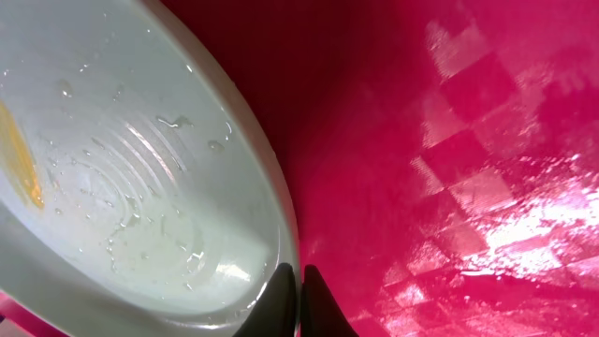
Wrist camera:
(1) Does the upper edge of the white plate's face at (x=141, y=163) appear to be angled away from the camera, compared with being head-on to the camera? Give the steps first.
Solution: Normal (right, down, forward): (-0.27, 0.48, -0.83)
Result: no
